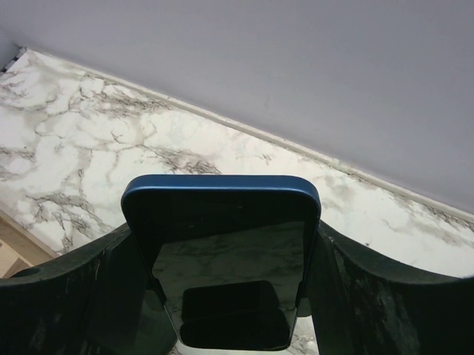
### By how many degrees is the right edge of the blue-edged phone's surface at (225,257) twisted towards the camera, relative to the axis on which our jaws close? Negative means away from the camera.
2

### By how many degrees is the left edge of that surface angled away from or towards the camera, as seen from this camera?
Away from the camera by 6°.

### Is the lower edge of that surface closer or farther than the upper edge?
Farther.

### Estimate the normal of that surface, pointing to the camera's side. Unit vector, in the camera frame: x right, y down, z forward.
(-0.03, 0.64, -0.77)

